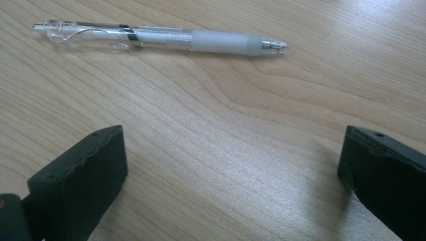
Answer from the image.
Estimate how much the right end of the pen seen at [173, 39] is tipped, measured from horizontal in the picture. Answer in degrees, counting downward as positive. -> 3
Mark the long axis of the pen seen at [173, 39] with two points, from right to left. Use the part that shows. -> [288, 46] and [33, 32]
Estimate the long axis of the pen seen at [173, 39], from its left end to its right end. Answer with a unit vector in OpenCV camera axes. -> (1.00, 0.08, -0.06)
